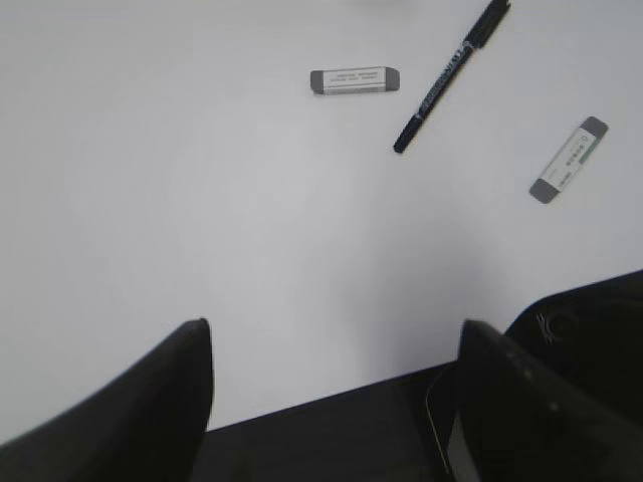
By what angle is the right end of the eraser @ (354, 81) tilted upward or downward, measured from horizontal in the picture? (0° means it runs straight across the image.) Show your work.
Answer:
Ends: right (399, 78); left (310, 83)
Result: Up by 3 degrees.
